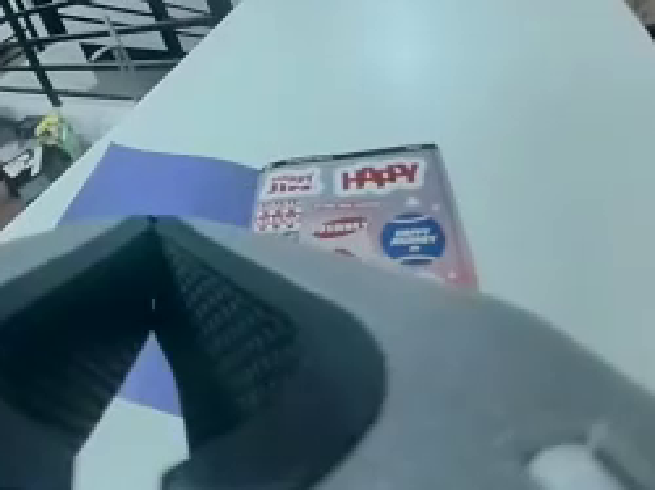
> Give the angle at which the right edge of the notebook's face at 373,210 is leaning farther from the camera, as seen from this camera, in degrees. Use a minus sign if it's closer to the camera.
-6
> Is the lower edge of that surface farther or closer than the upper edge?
closer
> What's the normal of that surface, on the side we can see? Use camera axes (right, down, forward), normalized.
(-0.13, -0.58, -0.80)
